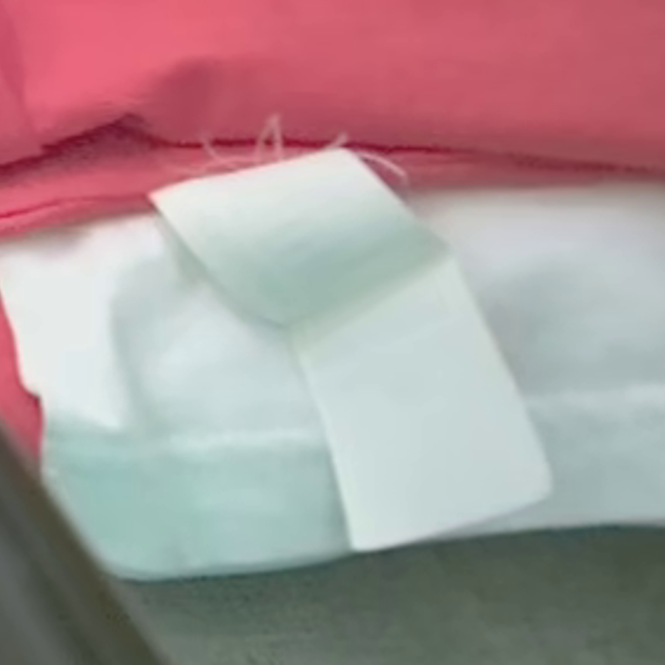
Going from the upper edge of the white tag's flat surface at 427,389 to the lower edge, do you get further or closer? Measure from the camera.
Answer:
Closer
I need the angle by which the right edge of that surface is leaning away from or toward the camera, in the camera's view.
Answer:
Toward by 32°
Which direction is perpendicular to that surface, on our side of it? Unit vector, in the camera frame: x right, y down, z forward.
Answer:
(-0.56, -0.28, -0.78)
